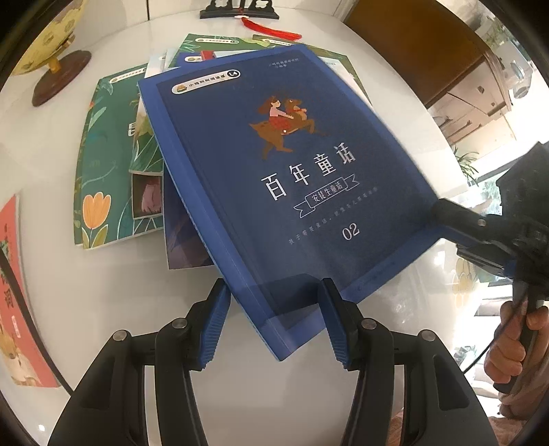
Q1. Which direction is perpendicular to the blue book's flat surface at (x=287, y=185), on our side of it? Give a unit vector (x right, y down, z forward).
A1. x=0.17, y=-0.20, z=-0.96

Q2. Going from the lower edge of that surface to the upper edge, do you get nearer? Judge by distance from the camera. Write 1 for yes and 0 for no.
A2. 0

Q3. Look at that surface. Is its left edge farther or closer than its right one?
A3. closer

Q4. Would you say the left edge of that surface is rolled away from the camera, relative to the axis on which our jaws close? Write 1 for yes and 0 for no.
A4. 0

